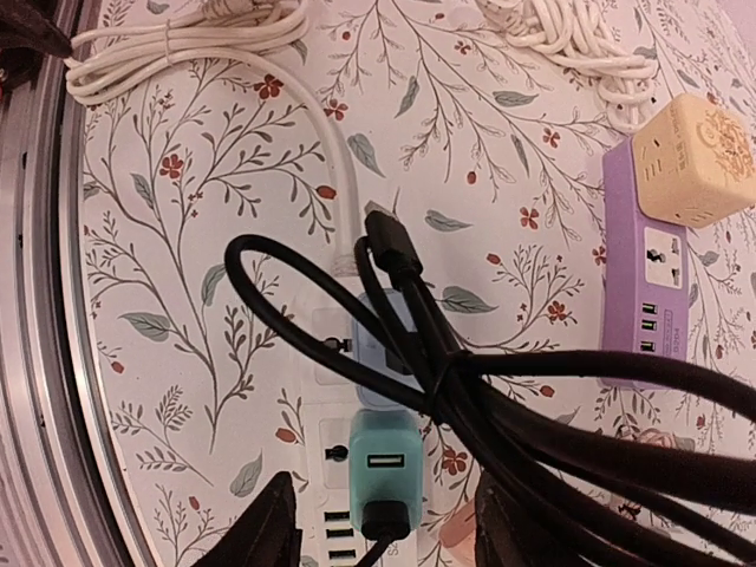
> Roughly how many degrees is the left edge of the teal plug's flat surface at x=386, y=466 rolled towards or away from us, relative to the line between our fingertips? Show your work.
Normal (right, down, forward): (0.05, -0.22, -0.97)
Line between the fingertips: (1.00, -0.02, -0.01)
Result: 4 degrees towards
